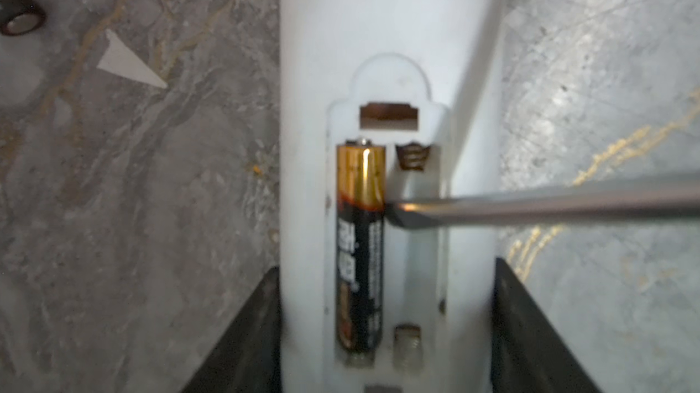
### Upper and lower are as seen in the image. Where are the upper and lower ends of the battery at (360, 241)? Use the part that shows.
(363, 140) and (357, 365)

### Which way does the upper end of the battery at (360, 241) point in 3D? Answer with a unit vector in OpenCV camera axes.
(0.01, -0.94, -0.33)

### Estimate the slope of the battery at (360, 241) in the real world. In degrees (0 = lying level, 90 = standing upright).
1°

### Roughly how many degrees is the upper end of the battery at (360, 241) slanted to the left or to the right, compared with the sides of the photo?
1° to the right

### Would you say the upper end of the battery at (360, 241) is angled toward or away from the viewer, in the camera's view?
Toward the viewer

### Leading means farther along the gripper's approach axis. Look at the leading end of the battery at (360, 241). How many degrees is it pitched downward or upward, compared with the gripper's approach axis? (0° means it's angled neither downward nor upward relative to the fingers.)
65° upward

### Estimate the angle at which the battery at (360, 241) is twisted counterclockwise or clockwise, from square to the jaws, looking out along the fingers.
2° clockwise

